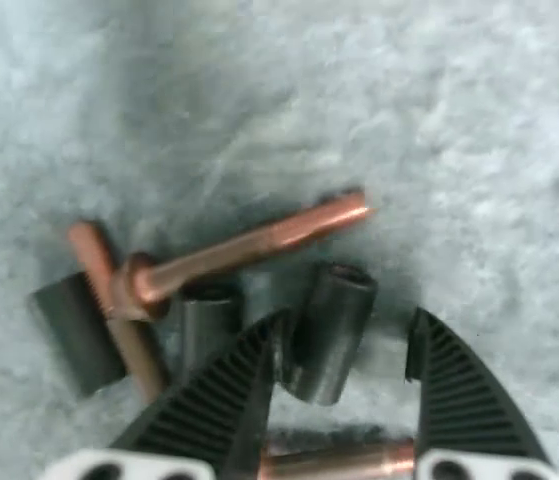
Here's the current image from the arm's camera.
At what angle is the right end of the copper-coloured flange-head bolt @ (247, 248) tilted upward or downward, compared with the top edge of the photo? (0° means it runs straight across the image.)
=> 21° up.
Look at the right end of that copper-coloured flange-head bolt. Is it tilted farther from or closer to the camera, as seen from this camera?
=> Closer.
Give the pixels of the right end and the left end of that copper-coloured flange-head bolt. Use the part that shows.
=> (368, 202) and (111, 300)
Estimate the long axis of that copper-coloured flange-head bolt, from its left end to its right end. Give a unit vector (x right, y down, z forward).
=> [0.91, -0.35, -0.24]
